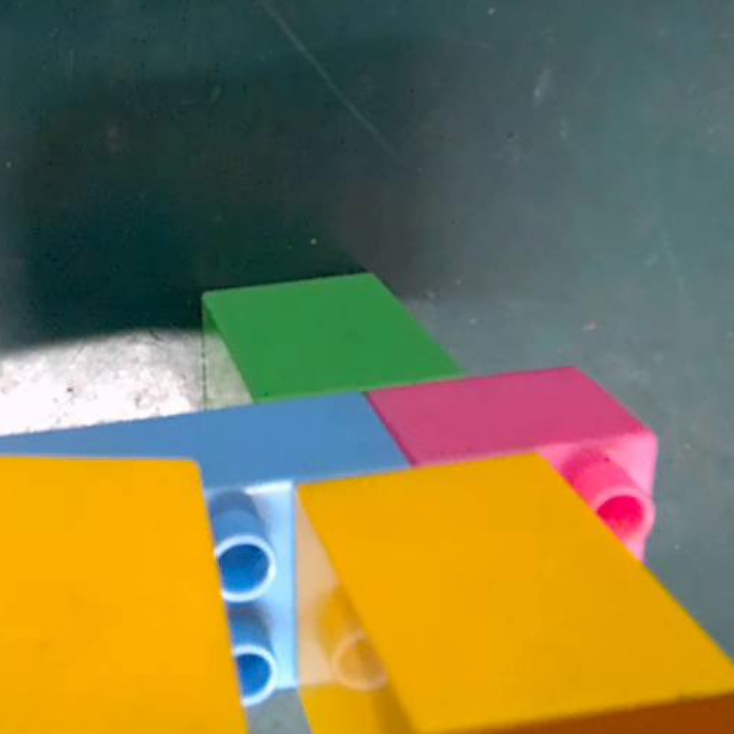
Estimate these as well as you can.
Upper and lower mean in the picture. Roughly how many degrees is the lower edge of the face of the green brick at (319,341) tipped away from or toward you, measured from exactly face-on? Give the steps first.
Normal (right, down, forward): x=0.02, y=-0.89, z=-0.46
Result: 64° toward
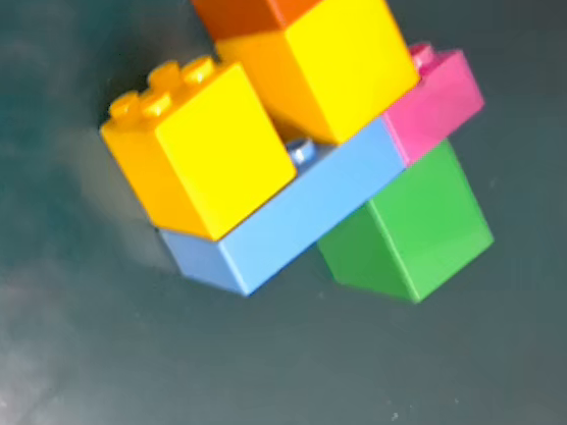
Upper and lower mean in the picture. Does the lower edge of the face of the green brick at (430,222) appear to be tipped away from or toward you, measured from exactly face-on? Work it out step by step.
Normal (right, down, forward): x=0.63, y=0.17, z=-0.76
Result: away
